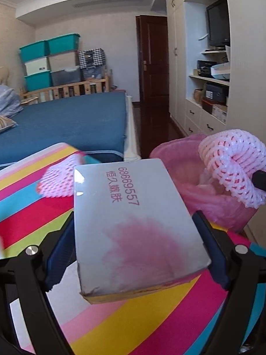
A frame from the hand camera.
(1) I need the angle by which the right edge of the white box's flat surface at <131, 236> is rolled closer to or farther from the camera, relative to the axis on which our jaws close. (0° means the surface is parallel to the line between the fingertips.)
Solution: 3 degrees farther.
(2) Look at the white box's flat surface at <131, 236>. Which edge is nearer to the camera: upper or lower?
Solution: Lower.
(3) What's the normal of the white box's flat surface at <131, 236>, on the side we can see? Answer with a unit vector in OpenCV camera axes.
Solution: (0.05, -0.73, -0.69)
